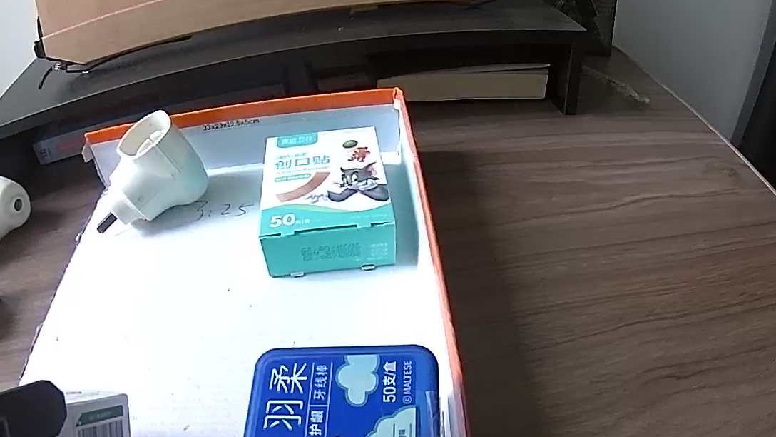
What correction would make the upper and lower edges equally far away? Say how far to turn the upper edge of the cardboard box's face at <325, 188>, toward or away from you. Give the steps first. Normal (right, down, forward): [-0.03, -0.76, -0.64]
Result: Turn it 54° toward me.
